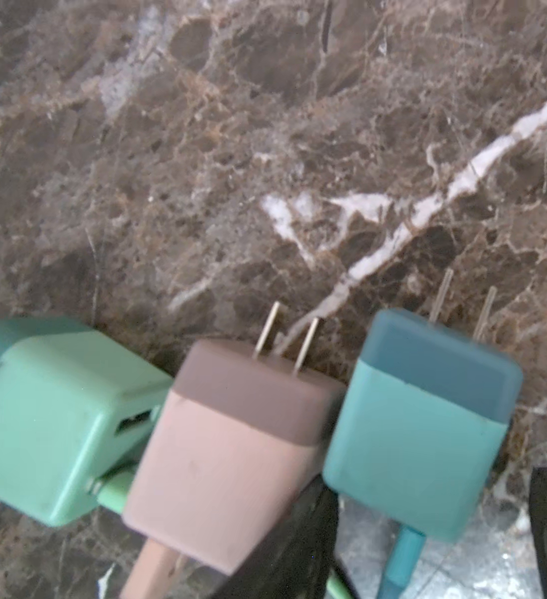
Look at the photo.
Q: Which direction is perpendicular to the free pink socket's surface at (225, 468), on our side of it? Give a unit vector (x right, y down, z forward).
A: x=-0.45, y=-0.09, z=-0.89
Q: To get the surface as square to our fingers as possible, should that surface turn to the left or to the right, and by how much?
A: turn it to the right by 2 degrees
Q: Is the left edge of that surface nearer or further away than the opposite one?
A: further away
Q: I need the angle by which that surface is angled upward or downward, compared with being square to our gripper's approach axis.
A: upward by 32 degrees
